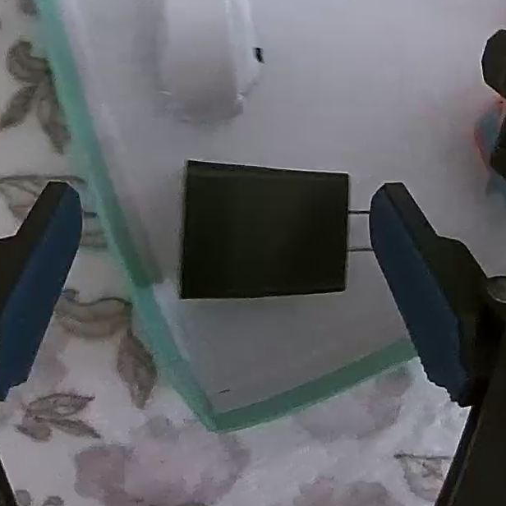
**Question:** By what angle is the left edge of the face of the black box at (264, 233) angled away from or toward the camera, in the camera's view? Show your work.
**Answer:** Normal (right, down, forward): [0.14, 0.15, -0.98]
Result: 9° toward the camera.

